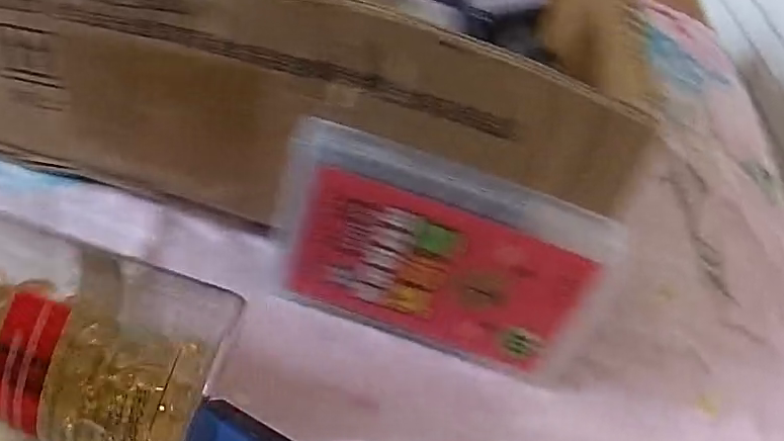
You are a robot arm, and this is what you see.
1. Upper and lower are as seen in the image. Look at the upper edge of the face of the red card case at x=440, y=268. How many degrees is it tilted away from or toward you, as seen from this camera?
toward me by 43 deg
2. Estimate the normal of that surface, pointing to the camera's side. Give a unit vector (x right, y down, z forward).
(-0.12, 0.64, -0.76)
